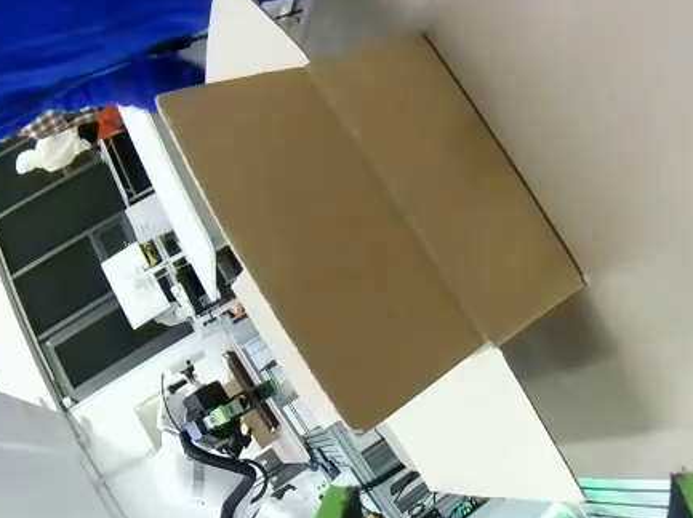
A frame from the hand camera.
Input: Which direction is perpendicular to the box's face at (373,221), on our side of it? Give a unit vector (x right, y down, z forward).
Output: x=0.23, y=-0.31, z=-0.92
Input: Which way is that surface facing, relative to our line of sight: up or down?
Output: Up
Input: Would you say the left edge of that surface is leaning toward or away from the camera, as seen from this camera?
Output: Toward the camera
